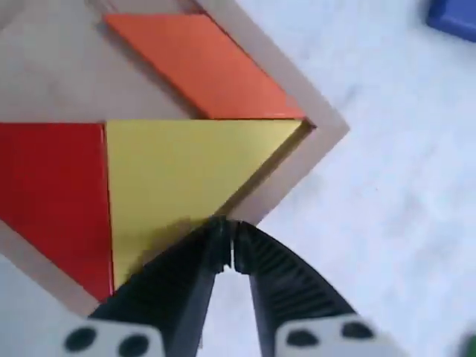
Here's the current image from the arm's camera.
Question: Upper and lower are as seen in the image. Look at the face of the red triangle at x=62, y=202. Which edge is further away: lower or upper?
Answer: lower

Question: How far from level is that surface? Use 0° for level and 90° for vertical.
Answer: 2 deg

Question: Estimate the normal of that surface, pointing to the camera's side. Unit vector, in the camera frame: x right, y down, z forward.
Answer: (0.05, 0.13, -0.99)

